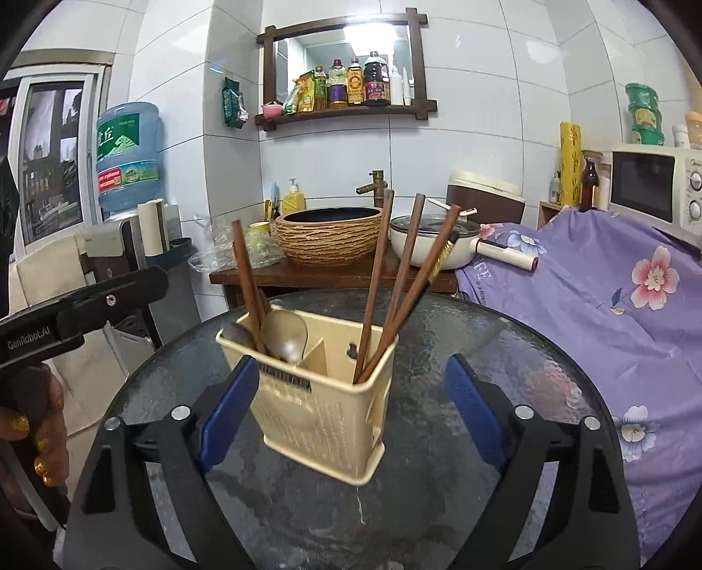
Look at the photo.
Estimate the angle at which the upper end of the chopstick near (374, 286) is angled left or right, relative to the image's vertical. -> Right by 10°.
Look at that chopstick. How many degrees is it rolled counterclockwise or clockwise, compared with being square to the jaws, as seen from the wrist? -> Clockwise by 10°.
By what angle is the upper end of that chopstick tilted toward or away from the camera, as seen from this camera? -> Toward the camera by 3°.
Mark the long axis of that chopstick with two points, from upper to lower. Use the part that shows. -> (390, 189) and (356, 383)
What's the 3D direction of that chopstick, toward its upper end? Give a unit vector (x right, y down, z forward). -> [0.17, -0.98, -0.05]
